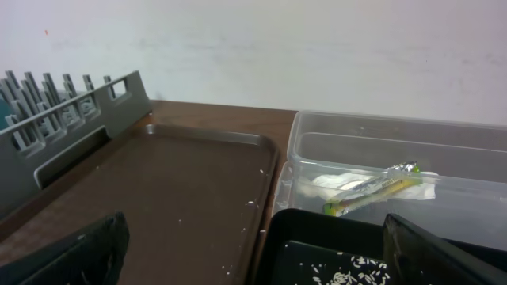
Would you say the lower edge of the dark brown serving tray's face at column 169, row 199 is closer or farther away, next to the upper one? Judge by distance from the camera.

closer

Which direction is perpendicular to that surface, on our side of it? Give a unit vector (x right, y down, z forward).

x=0.00, y=-0.86, z=-0.51

